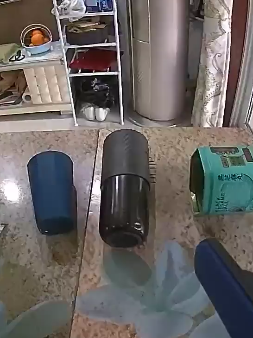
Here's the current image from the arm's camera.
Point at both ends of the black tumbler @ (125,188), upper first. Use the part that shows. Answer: (124,129) and (125,247)
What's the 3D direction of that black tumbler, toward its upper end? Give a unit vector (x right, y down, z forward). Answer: x=-0.01, y=-0.82, z=0.58
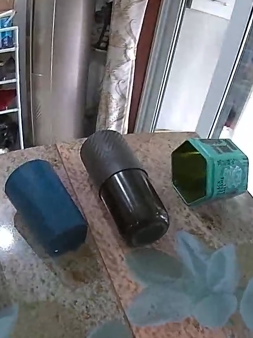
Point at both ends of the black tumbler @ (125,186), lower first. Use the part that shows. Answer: (152,242) and (97,131)
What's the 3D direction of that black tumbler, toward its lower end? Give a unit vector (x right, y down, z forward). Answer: x=0.37, y=0.72, z=-0.59
